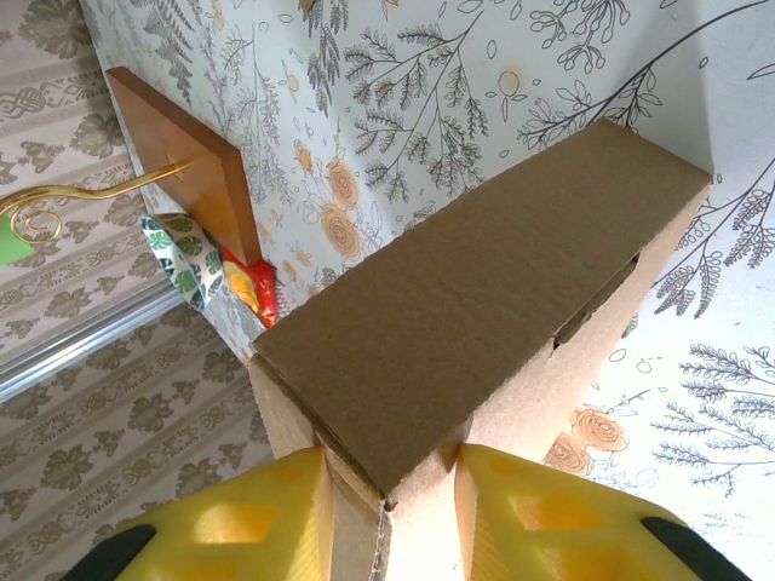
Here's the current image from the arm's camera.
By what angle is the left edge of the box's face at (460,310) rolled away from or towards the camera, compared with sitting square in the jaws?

4 degrees towards the camera

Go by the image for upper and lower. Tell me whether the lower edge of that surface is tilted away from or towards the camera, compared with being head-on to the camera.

towards the camera

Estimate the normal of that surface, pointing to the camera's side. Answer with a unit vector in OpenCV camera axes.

(0.05, -0.64, -0.77)

